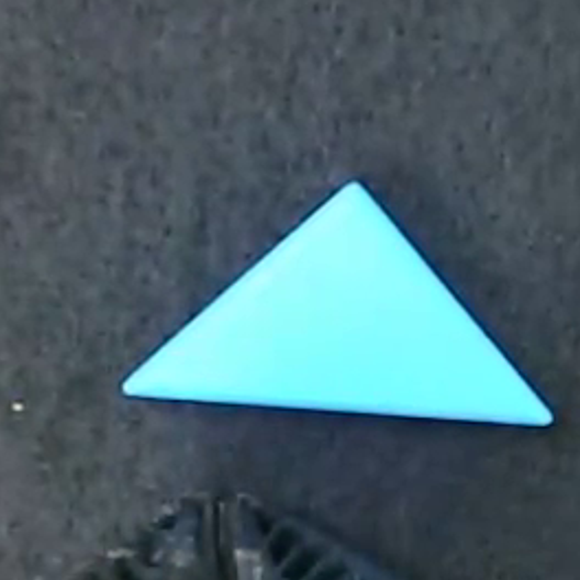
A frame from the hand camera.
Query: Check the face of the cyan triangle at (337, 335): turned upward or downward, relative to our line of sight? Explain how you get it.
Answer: Normal (right, down, forward): x=-0.02, y=0.12, z=-0.99
Result: Down.
